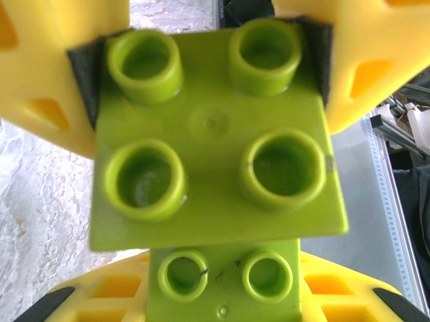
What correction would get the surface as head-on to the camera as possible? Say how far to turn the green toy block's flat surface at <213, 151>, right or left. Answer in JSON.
{"turn": "left", "degrees": 1}
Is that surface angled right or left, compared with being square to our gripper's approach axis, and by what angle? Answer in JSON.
{"direction": "right", "degrees": 4}
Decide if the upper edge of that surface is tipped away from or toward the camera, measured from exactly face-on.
away
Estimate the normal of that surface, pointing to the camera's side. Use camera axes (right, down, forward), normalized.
(0.03, -0.12, -0.99)
